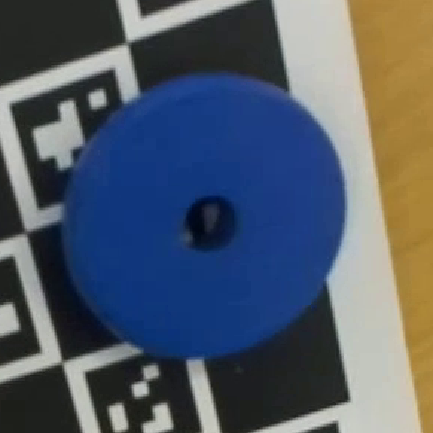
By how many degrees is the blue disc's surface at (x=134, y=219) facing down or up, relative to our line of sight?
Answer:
5° down
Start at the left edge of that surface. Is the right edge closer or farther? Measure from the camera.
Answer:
farther
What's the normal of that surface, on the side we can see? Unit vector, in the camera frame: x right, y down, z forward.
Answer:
(0.27, 0.08, -0.96)
